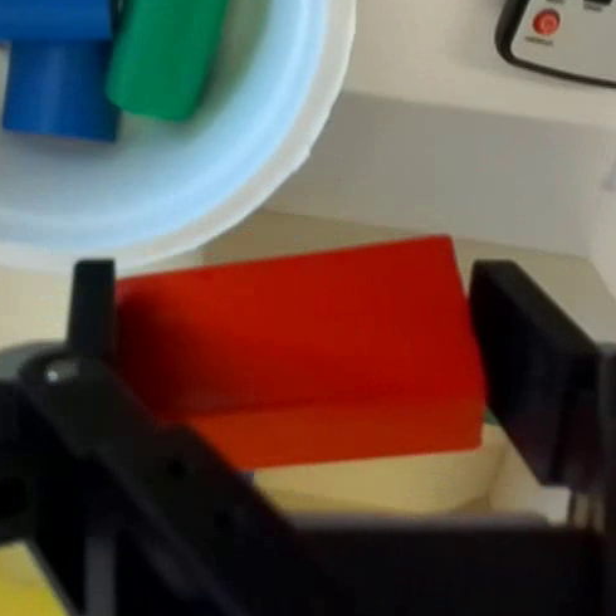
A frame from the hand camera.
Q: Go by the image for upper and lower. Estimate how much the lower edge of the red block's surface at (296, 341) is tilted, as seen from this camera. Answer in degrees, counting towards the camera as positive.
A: 26
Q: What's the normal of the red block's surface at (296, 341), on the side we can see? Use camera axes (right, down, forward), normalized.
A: (-0.01, -0.47, -0.88)
